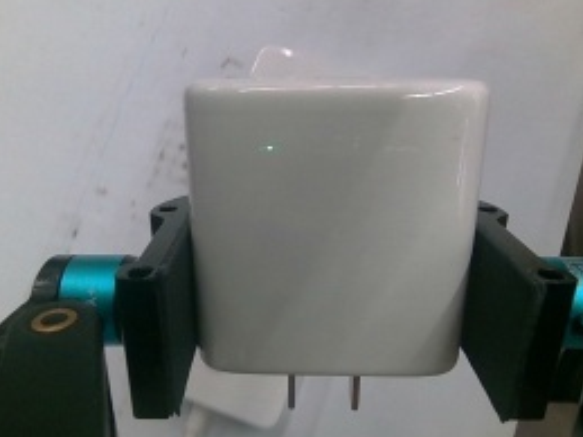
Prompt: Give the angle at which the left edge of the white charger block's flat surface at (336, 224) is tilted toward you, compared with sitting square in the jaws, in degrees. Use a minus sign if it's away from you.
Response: -2

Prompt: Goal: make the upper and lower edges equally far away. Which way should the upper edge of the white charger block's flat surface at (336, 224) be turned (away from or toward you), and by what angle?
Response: turn it away from me by 16°

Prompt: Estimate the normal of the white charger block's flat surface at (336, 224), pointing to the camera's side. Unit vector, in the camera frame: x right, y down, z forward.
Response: x=-0.02, y=0.27, z=-0.96

